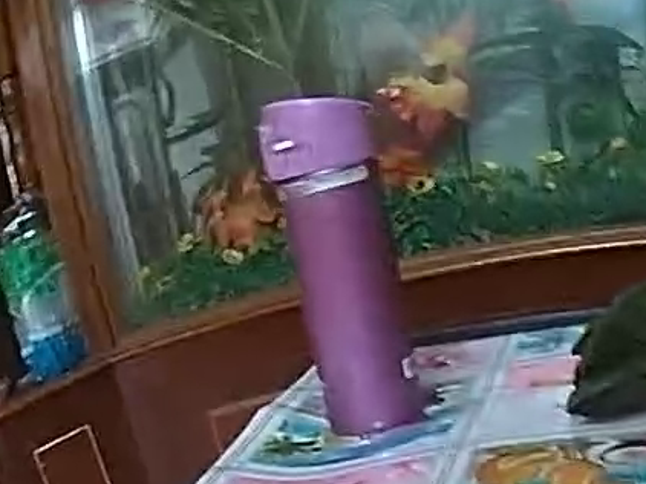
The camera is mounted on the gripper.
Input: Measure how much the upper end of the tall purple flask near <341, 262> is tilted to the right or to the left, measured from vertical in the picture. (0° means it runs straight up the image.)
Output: 9 degrees left
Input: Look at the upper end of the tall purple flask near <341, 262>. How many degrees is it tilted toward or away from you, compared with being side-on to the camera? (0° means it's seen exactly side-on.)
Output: 7 degrees toward
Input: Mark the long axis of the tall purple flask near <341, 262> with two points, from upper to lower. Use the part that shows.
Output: <317, 90> and <373, 437>
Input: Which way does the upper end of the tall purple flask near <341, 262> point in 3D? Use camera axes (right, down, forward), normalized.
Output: (-0.20, -0.98, -0.10)
